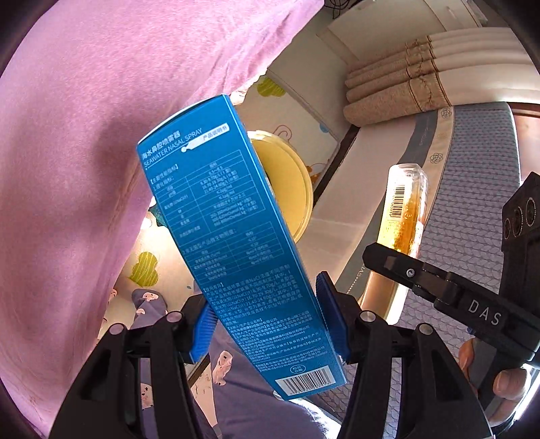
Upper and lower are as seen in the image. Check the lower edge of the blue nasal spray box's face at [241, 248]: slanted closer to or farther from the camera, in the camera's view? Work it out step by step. Normal (right, down, forward): x=-0.01, y=0.19, z=-0.98
Result: Farther.
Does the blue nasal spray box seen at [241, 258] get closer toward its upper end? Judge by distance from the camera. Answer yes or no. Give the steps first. Ends: upper [182, 108]; lower [316, 398]
Axis, lower to upper (right, down, forward): x=-0.37, y=-0.91, z=-0.18
Result: Yes.
